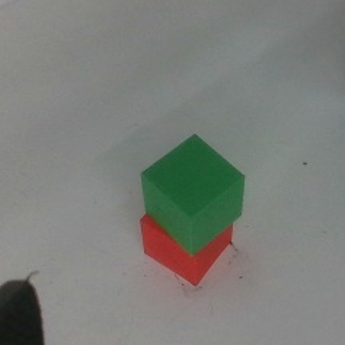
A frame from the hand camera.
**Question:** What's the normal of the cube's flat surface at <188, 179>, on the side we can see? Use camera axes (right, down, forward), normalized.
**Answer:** [0.06, -0.50, -0.86]

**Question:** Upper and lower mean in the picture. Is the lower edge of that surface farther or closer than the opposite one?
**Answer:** closer

